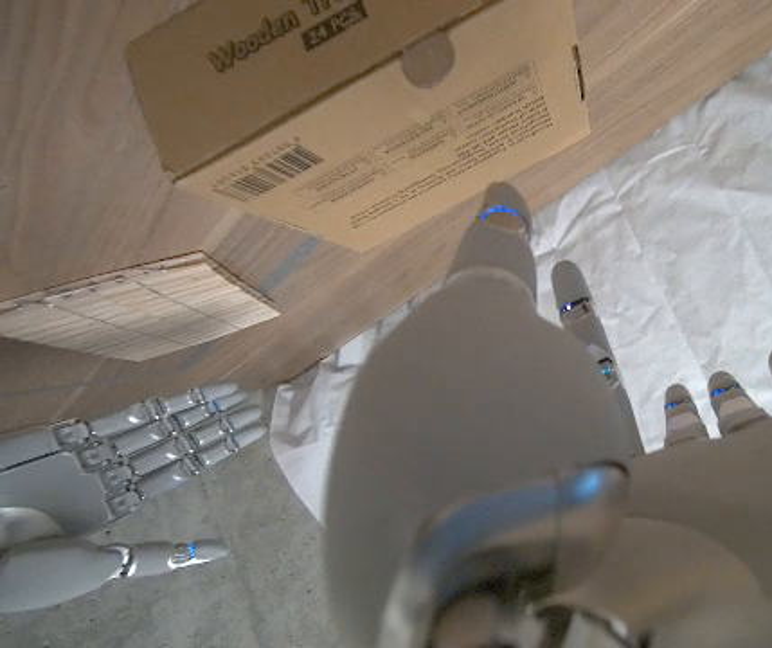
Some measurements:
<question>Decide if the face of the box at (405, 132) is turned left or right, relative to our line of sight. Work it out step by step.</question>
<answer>Normal (right, down, forward): (0.31, 0.92, -0.24)
Result: Right</answer>
